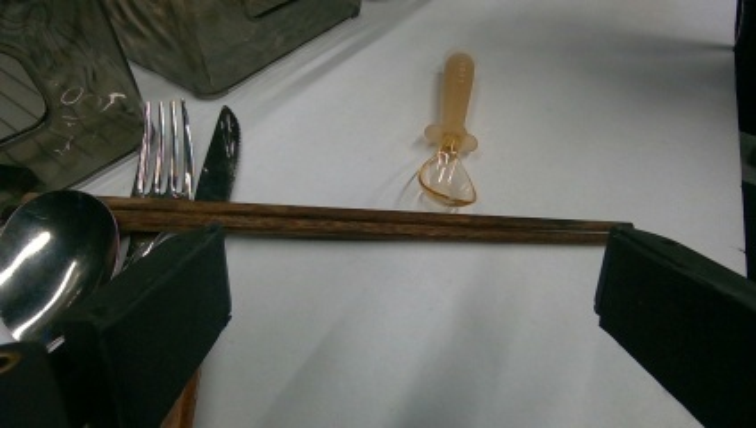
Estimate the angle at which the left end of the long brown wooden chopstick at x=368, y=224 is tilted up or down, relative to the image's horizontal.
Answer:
2° up
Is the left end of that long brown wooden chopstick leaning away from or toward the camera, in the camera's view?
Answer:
toward the camera
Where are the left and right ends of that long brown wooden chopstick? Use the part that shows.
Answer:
x=99, y=212 and x=628, y=234
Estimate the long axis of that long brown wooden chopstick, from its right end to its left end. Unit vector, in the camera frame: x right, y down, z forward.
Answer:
(-0.99, -0.04, -0.14)
